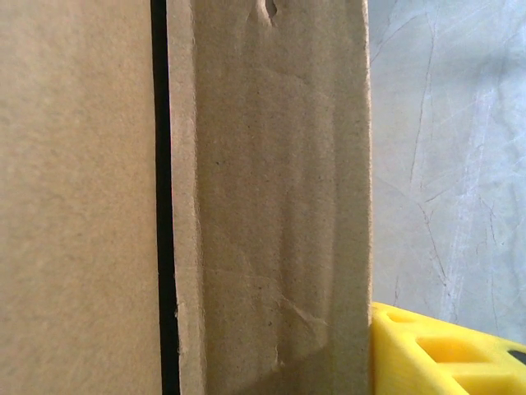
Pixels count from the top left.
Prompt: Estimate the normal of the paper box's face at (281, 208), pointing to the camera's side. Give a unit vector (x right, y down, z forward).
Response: (-0.05, 0.03, -1.00)

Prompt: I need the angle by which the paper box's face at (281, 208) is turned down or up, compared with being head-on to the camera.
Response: 3 degrees down

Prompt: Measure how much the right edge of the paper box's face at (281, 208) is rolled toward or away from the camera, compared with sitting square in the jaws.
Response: 3 degrees toward

